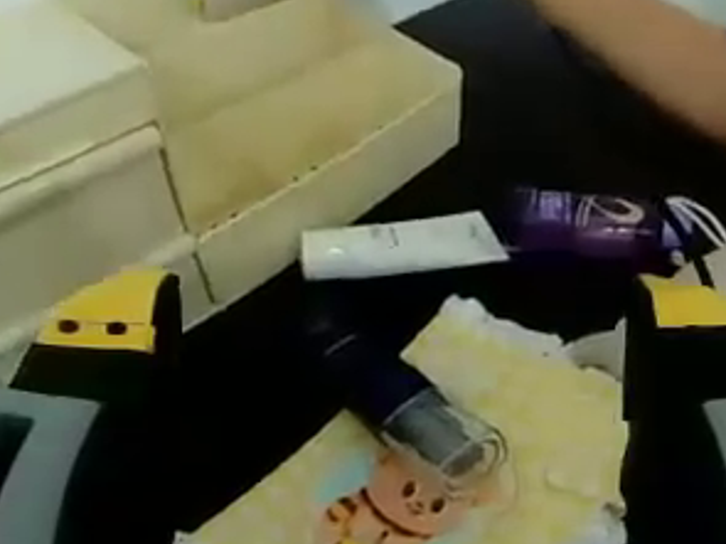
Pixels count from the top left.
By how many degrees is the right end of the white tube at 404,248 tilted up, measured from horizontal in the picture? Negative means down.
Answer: 6
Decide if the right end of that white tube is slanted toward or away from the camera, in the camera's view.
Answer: away
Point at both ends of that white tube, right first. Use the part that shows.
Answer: 506,234 and 302,257
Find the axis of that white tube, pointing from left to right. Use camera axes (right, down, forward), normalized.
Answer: x=0.96, y=-0.11, z=0.25
